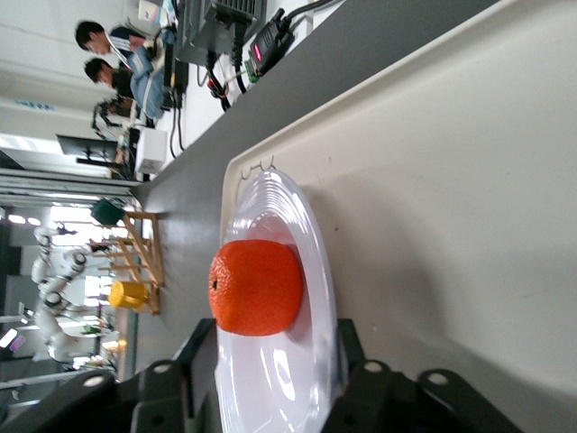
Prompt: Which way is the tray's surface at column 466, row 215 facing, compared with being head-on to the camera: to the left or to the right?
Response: Left.

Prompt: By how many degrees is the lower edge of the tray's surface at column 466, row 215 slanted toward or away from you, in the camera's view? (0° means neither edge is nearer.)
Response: 4° toward.

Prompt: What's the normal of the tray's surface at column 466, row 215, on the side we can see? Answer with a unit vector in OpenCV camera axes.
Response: (-0.88, -0.06, -0.47)

